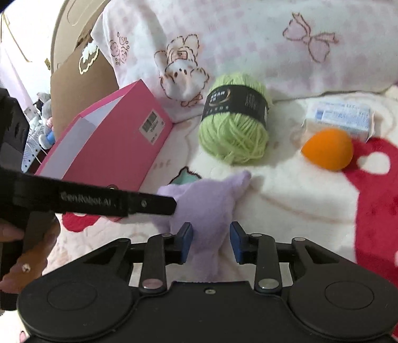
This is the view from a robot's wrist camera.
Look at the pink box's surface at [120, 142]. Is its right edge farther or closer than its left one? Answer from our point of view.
farther

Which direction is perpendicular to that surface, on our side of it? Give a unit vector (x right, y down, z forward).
x=0.81, y=0.03, z=-0.58

